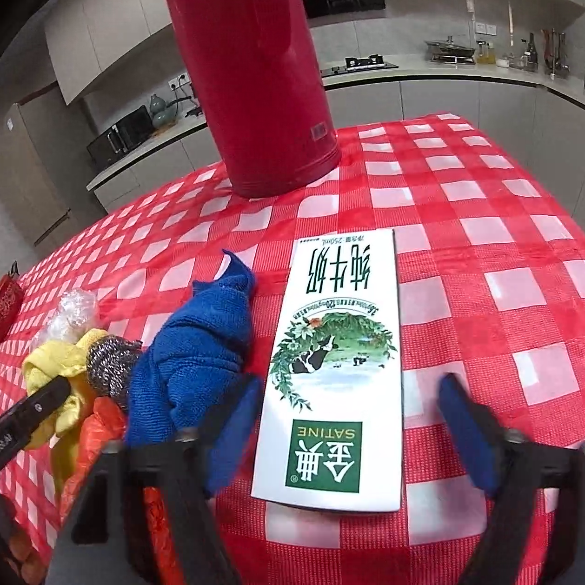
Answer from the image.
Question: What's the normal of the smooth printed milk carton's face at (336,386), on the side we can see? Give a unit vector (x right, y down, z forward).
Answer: x=-0.33, y=-0.59, z=-0.74

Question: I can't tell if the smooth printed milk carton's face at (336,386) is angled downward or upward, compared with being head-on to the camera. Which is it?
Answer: Up

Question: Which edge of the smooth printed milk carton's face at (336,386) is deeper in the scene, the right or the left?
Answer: Left

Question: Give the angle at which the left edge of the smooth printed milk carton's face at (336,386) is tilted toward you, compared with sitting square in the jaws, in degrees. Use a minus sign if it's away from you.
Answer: -10

